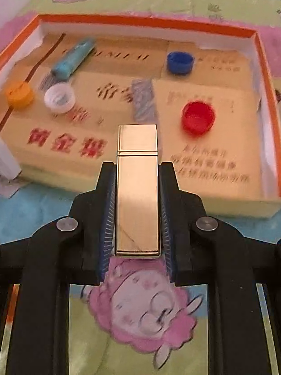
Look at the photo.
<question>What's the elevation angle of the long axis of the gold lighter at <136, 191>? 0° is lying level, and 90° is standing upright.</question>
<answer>6 degrees</answer>
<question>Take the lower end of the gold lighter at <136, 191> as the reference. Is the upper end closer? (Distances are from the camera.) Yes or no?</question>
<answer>no</answer>
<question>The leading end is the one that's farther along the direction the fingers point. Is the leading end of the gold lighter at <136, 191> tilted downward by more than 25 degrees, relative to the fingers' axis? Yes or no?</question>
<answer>no</answer>
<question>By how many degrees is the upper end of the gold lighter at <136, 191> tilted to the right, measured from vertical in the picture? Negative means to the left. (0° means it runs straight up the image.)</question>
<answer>-2</answer>
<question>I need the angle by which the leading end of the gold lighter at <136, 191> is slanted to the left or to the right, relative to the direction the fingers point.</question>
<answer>3 degrees left</answer>
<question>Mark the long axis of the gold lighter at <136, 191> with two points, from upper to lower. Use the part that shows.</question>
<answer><134, 124> and <139, 257></answer>
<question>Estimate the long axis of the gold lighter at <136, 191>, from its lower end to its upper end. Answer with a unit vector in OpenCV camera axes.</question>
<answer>[-0.04, -0.93, 0.36]</answer>
